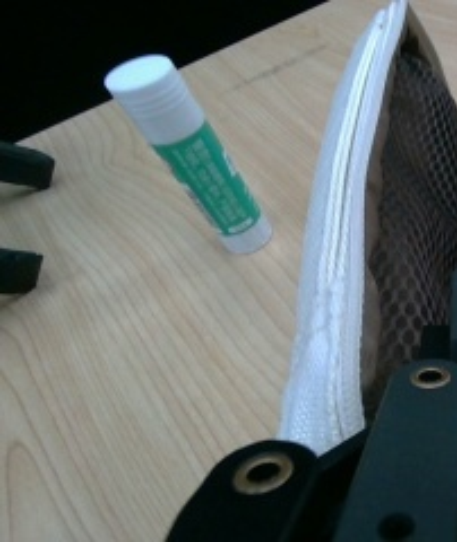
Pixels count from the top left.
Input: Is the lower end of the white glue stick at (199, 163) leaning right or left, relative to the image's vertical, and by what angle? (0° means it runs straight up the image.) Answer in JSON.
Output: {"direction": "right", "degrees": 35}
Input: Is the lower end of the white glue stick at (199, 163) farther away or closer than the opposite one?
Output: farther away
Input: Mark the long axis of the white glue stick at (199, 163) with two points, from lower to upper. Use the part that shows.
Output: (258, 249) and (128, 62)
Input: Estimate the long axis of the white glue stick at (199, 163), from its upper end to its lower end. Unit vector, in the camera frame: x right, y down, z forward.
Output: [0.45, 0.62, 0.64]
